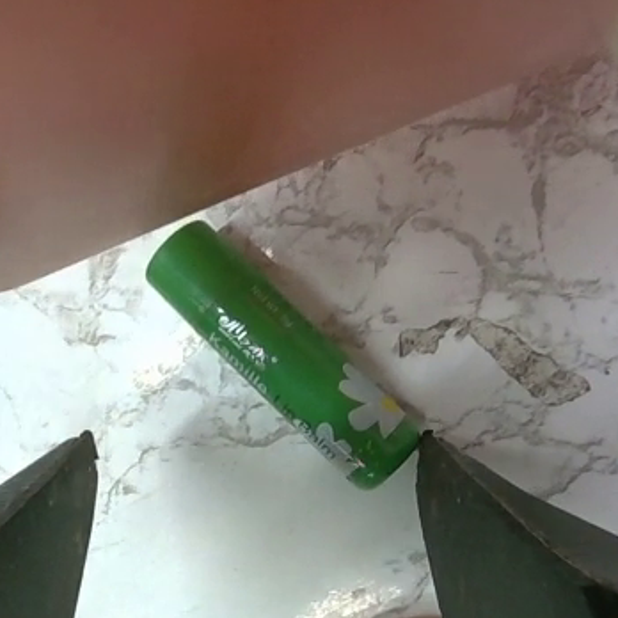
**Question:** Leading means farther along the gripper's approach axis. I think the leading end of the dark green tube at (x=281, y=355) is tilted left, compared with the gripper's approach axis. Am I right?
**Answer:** Yes

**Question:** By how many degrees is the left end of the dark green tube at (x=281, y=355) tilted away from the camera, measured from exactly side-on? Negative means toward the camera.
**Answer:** 13

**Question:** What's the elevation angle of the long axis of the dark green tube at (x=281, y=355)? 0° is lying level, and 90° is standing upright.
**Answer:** 2°

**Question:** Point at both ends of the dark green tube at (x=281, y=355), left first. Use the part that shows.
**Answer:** (x=166, y=242) and (x=395, y=468)

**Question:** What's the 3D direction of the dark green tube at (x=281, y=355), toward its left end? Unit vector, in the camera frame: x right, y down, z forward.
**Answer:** (-0.70, -0.67, 0.22)

